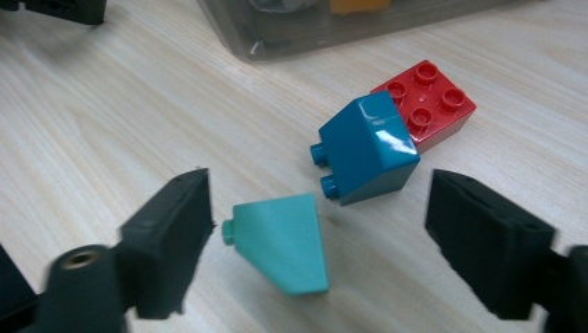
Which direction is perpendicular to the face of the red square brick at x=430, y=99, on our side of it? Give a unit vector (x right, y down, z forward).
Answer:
(-0.08, -0.37, -0.93)
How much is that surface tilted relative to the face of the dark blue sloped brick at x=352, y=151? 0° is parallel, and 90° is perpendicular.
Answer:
47 degrees
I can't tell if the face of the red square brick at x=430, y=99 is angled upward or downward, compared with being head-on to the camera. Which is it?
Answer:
Up
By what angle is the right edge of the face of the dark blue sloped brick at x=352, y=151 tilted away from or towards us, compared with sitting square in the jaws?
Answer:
50 degrees towards
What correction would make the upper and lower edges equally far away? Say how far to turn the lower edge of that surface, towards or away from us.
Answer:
Turn it 7 degrees away from us
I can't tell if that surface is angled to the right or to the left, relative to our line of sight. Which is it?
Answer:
Left
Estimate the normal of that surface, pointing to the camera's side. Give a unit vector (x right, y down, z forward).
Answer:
(-0.76, -0.06, -0.65)
